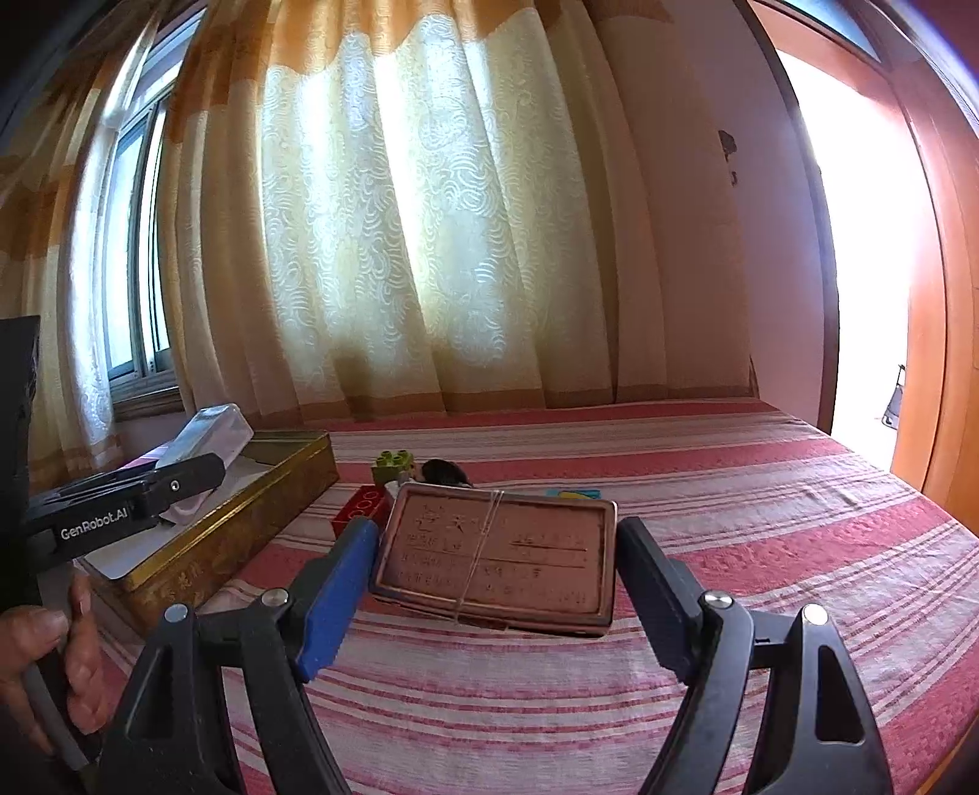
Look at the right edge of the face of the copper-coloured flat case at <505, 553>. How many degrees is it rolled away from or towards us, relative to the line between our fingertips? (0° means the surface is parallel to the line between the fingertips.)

Towards by 7 degrees

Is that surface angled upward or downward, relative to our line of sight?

Up

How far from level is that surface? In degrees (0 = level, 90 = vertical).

32 degrees

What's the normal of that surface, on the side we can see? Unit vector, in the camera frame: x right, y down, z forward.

(-0.13, -0.69, -0.71)

